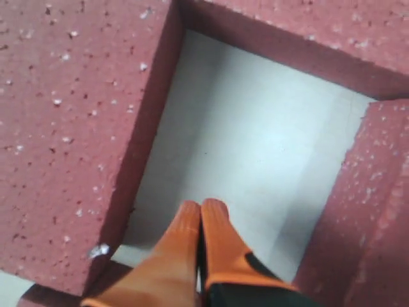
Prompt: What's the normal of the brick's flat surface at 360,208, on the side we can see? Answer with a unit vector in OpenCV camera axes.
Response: [-0.93, -0.36, -0.01]

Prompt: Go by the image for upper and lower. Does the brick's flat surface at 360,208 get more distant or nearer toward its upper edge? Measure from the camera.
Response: More distant.

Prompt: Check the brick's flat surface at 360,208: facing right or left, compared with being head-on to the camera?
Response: Left.

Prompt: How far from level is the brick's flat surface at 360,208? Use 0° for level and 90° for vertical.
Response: 89°.

